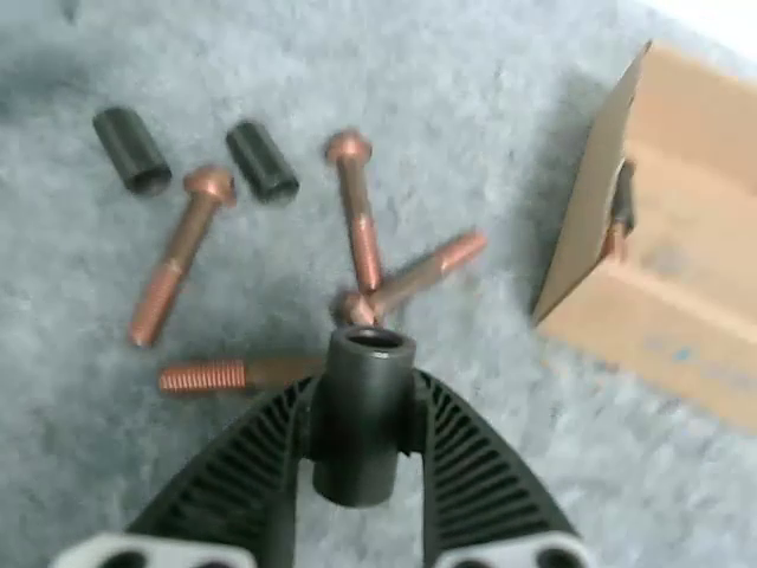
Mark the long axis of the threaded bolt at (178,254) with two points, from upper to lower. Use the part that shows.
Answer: (220,167) and (135,344)
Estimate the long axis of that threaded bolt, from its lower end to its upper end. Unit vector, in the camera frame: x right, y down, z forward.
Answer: x=0.21, y=-0.85, z=0.49
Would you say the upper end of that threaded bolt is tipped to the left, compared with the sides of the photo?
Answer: No.
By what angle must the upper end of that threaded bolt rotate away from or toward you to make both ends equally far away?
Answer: Turn it 26° toward me.
